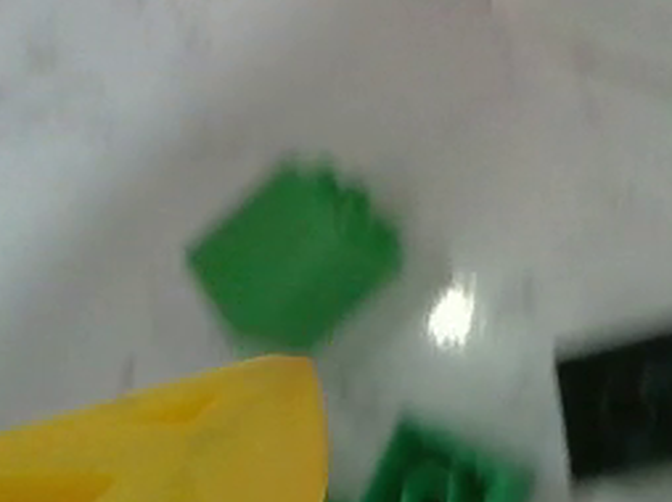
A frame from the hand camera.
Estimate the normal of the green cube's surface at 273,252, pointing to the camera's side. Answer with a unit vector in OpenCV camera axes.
(-0.50, -0.23, -0.83)
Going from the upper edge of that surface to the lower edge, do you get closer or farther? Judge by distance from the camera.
Closer.
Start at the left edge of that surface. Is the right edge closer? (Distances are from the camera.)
Yep.
